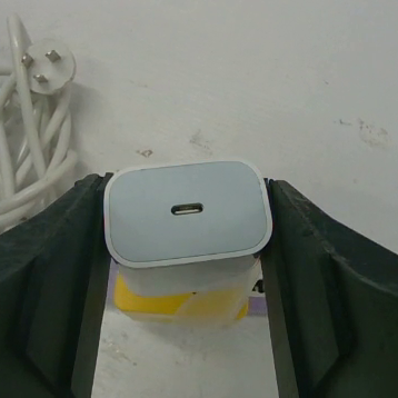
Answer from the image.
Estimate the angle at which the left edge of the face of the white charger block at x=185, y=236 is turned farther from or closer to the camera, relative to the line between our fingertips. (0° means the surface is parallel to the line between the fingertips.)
Closer by 1°.

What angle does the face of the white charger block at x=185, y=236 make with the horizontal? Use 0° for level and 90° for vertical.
3°.

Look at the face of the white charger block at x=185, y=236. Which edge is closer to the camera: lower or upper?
Lower.

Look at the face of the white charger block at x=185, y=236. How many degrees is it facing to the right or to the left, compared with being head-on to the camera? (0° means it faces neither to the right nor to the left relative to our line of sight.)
0°.

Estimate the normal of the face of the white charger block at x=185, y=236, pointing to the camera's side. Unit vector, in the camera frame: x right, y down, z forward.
(0.03, -0.23, -0.97)

